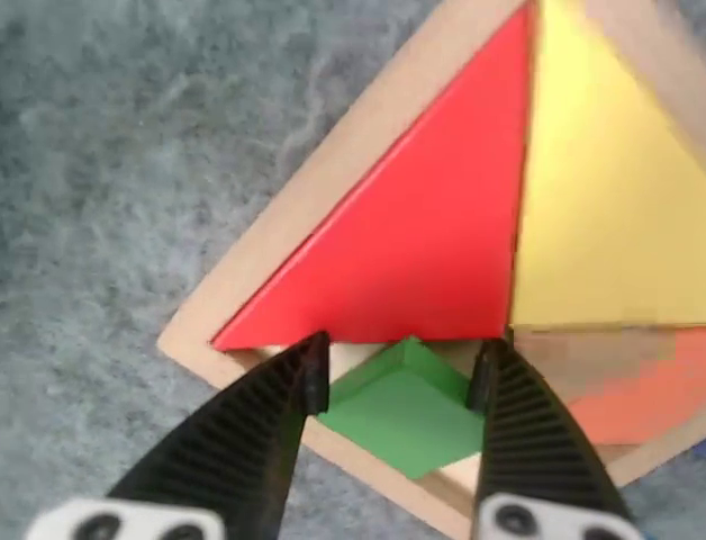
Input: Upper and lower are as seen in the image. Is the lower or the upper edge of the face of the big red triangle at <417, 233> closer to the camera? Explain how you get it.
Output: Normal (right, down, forward): (-0.03, 0.50, -0.87)
Result: the upper edge
